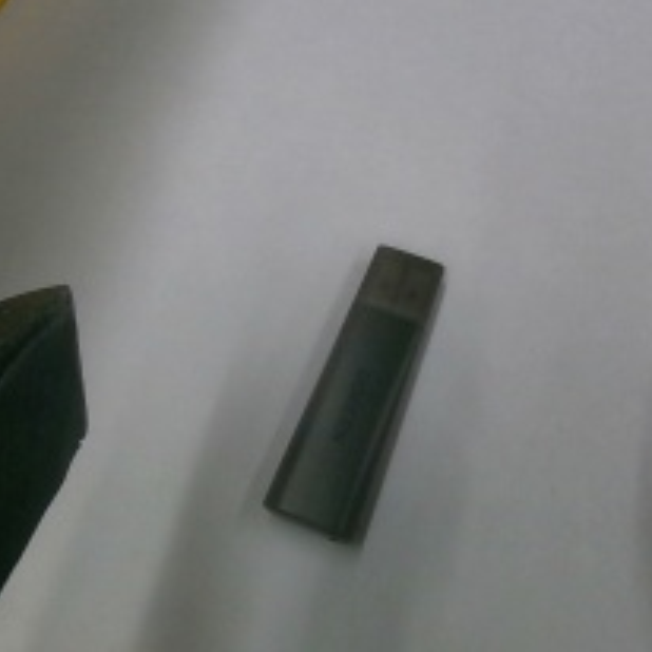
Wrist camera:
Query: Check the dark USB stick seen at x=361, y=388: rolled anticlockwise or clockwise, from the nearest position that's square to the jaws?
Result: clockwise
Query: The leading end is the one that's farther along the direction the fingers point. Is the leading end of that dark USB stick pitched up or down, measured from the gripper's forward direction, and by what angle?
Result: 48° up
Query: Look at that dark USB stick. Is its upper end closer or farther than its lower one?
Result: farther
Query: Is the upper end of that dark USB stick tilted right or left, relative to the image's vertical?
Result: right
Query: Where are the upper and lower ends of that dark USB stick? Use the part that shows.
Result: x=409, y=254 and x=311, y=529
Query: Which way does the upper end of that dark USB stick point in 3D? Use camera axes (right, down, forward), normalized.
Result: [0.35, -0.88, 0.33]
